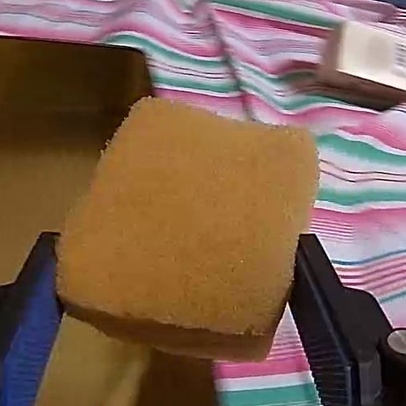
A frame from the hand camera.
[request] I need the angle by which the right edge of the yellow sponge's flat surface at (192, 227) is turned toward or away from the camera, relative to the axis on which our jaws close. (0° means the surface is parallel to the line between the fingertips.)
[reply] toward by 3°
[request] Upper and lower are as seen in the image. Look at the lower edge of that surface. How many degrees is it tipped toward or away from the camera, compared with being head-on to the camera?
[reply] toward by 27°
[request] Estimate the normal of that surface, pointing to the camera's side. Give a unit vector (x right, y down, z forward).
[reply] [0.01, -0.50, -0.87]
